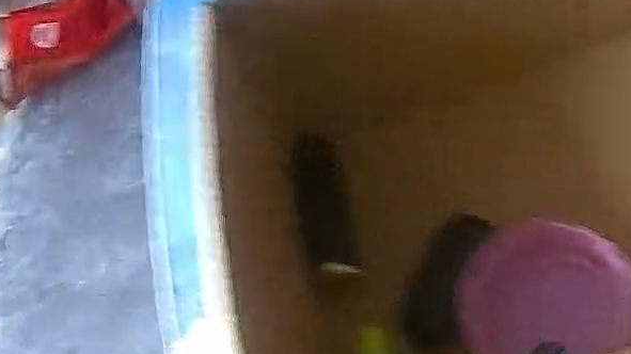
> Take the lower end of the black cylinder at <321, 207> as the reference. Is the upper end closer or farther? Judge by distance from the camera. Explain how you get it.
Ends: upper <310, 133>; lower <335, 280>
Axis, lower to upper (right, down, forward): (-0.12, -0.74, 0.66)
Result: Farther.
